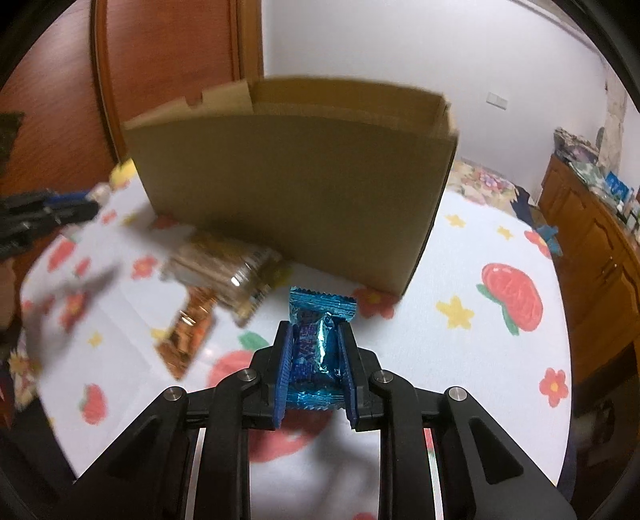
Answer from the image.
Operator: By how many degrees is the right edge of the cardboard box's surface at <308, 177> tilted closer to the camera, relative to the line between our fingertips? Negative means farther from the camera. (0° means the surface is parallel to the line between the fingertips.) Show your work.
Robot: Normal (right, down, forward): [-0.41, 0.69, -0.59]
Line between the fingertips: [1.00, 0.00, 0.03]
Result: 25
